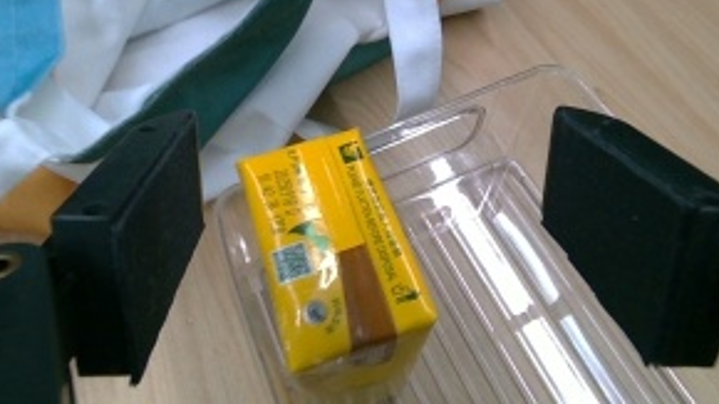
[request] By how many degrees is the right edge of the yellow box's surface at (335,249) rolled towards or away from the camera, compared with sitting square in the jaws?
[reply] 1° towards
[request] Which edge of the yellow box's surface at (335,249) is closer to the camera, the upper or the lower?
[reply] lower
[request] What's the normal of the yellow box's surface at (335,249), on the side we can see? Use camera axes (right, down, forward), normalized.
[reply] (0.03, -0.43, -0.90)
